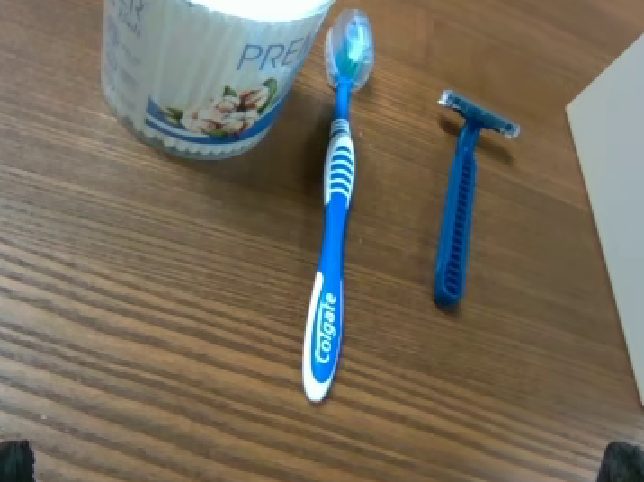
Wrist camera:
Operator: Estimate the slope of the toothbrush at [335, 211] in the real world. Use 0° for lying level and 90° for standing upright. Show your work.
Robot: Ends: upper [352, 9]; lower [319, 402]
Axis, lower to upper (right, down, forward): (0.08, -0.85, 0.52)
Up: (0.36, -0.47, -0.80)
Result: 0°
